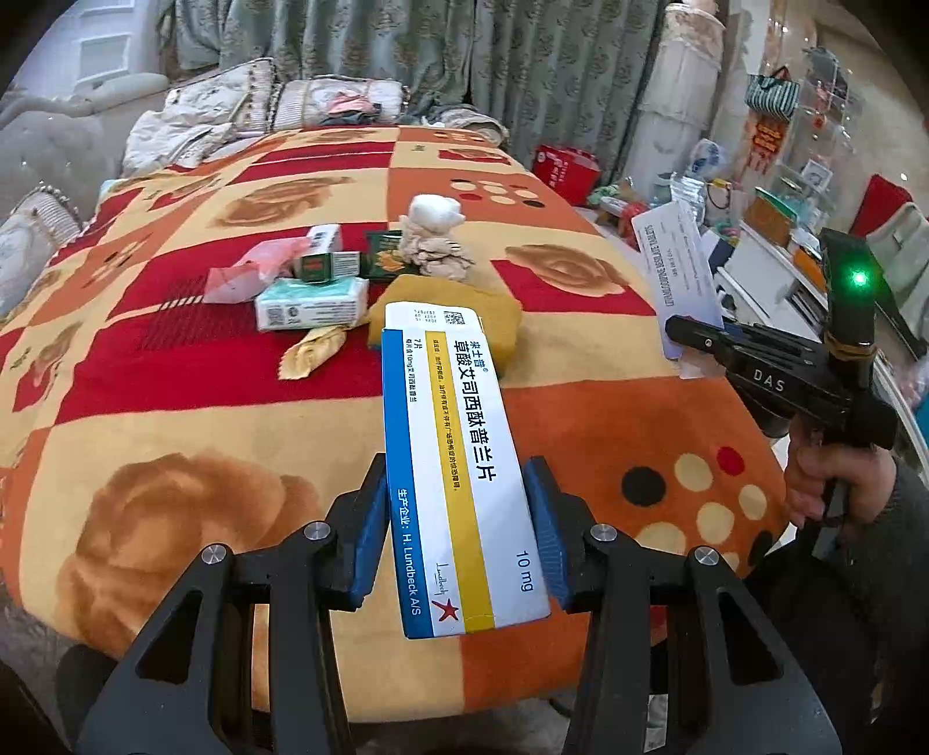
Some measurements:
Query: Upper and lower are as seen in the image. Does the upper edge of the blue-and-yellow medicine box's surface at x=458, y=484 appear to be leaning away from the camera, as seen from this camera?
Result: Yep.
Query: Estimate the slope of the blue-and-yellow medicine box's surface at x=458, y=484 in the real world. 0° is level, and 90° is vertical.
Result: 4°.
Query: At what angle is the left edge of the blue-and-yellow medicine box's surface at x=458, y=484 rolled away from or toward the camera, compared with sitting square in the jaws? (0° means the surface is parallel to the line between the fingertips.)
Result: 8° toward.
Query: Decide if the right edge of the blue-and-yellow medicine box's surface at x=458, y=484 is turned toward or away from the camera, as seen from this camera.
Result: Away.
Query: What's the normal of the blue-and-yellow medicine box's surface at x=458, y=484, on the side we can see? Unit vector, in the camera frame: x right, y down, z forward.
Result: x=0.17, y=-0.61, z=-0.78
